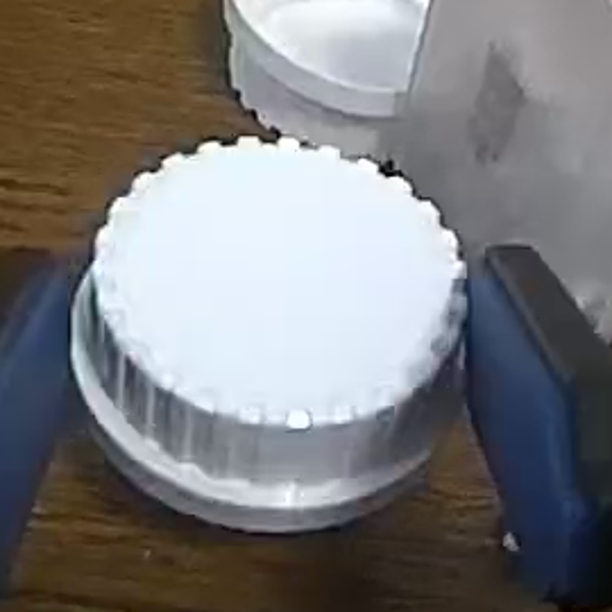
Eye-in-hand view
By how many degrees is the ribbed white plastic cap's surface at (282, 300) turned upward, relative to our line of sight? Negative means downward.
35
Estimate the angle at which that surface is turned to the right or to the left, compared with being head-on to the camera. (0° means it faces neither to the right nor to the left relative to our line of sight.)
8 deg right
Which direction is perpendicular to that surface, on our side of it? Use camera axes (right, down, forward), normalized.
(0.12, -0.57, -0.81)
